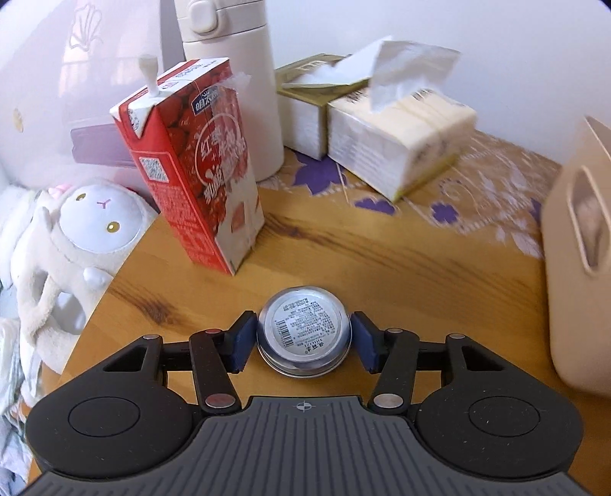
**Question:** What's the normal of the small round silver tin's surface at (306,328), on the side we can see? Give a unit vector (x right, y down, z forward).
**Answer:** (-0.01, -0.56, -0.83)

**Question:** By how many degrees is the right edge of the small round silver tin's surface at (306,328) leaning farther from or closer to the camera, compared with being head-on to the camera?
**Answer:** 0 degrees

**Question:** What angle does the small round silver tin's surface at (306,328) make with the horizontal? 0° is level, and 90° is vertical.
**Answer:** 3 degrees

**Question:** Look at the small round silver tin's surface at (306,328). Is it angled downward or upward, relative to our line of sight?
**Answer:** upward

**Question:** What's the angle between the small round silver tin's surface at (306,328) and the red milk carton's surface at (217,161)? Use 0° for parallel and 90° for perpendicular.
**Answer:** 87 degrees

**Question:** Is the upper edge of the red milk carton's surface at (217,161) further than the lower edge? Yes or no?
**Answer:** no

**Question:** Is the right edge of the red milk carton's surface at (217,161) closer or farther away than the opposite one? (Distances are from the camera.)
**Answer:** farther away

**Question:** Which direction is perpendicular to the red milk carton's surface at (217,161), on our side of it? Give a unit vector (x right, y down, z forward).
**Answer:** (0.92, 0.28, -0.26)

